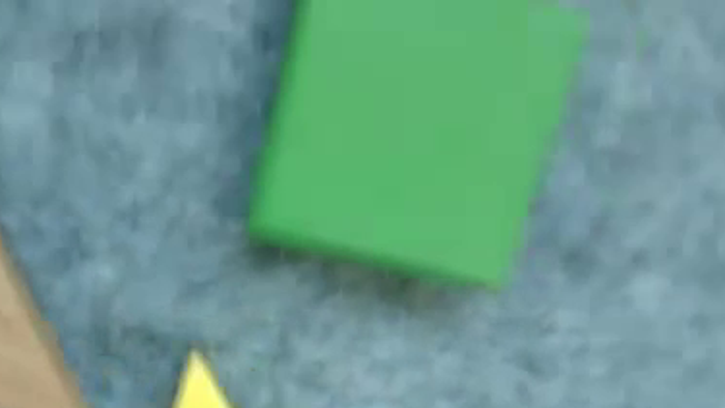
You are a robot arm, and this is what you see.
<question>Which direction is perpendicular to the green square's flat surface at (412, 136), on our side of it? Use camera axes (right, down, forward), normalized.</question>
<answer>(0.19, 0.00, -0.98)</answer>
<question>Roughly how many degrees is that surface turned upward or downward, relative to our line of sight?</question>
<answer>Up by 4 deg.</answer>
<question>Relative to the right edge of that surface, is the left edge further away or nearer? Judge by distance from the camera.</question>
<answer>Nearer.</answer>
